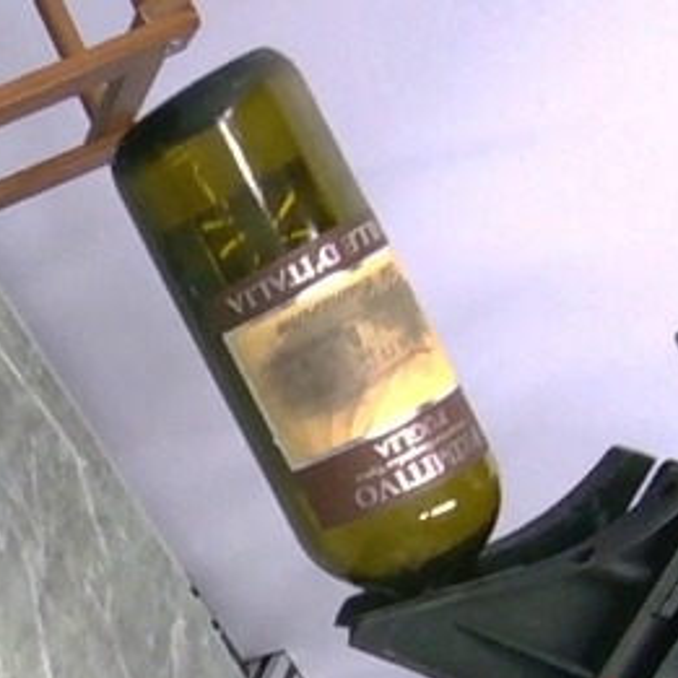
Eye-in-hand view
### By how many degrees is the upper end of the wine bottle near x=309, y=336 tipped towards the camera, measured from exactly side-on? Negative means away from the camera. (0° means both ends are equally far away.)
4

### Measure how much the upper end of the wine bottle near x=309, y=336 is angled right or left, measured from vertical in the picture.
27° left

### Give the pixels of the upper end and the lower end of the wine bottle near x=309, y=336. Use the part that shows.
x=182, y=90 and x=434, y=582

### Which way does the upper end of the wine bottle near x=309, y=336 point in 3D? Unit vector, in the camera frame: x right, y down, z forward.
[-0.45, -0.89, -0.07]

